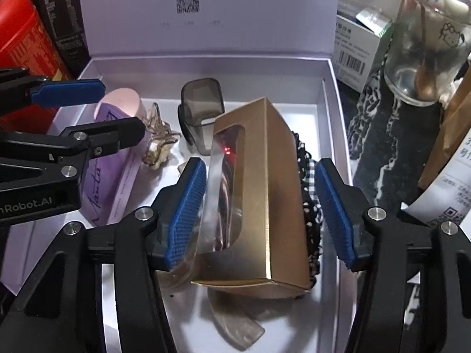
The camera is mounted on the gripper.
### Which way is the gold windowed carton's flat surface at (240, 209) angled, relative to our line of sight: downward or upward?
up

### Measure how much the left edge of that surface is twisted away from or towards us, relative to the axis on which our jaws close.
26° away

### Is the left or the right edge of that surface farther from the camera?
left

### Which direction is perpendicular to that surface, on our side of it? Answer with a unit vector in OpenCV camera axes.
[-0.50, -0.47, -0.73]

